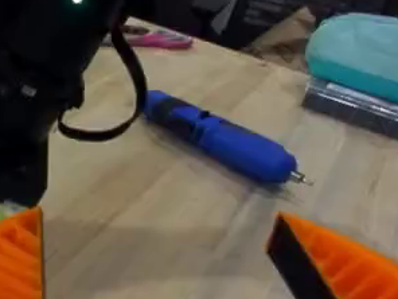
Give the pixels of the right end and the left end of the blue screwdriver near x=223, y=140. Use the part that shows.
x=310, y=184 and x=144, y=100

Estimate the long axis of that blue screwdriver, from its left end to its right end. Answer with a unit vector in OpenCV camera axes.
(0.81, 0.46, -0.37)

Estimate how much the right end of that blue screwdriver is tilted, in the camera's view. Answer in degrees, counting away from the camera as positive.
-21

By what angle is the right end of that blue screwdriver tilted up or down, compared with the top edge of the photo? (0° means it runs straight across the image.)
27 degrees down.

